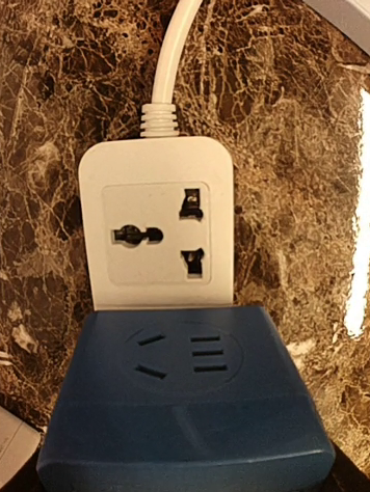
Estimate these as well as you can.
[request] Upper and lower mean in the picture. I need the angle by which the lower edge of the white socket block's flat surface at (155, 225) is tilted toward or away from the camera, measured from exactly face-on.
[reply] away from the camera by 13°
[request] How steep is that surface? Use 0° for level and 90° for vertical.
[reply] 3°
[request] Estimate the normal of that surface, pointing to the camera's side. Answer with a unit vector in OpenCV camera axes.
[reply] (-0.01, 0.27, -0.96)
